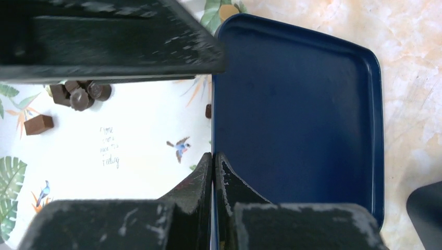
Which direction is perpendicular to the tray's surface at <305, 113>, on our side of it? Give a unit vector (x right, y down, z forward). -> x=0.42, y=-0.08, z=-0.90
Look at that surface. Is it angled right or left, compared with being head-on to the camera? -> right
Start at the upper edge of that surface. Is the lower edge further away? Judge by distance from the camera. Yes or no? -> no
